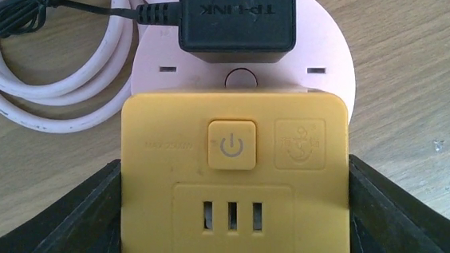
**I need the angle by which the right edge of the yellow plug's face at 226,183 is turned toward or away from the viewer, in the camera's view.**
Toward by 4°

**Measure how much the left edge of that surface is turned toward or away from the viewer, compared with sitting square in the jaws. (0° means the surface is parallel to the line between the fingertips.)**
Away by 2°

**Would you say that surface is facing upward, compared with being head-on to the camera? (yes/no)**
No

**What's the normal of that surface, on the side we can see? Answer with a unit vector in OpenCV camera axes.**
(-0.07, 0.14, -0.99)

